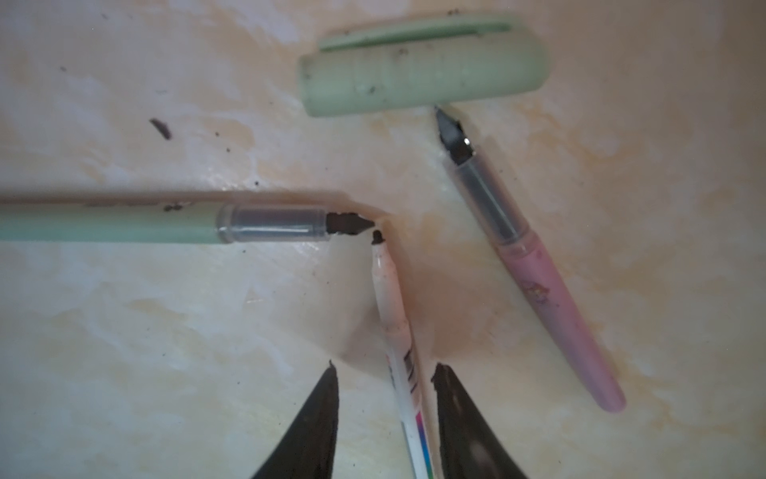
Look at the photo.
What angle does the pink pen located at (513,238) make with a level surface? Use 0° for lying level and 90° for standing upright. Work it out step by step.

Ends: lower (620,411); upper (434,109)
Axis, upper to lower (right, down, forward): [0.61, 0.73, 0.29]
Up: [-0.02, 0.40, -0.91]
Result: 1 degree

